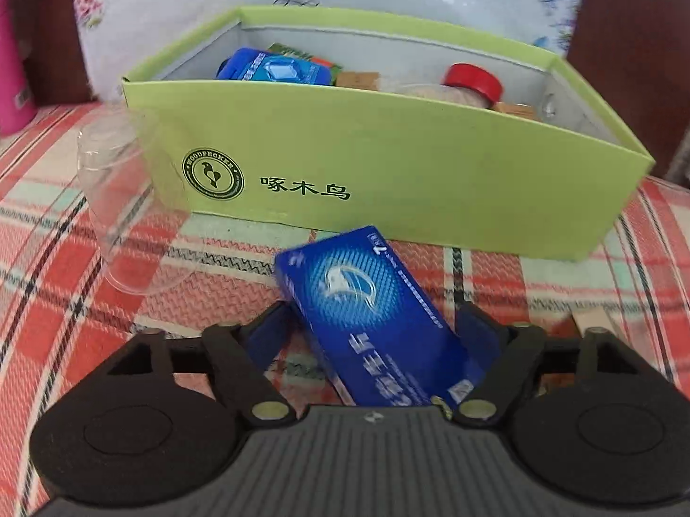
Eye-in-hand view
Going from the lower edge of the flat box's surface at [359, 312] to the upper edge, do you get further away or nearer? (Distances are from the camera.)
further away

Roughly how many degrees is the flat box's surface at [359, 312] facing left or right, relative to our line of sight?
right by 5 degrees

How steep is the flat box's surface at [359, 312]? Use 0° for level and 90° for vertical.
2 degrees

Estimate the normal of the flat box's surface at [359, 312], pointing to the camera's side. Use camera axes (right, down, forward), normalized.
x=0.04, y=-0.60, z=-0.80

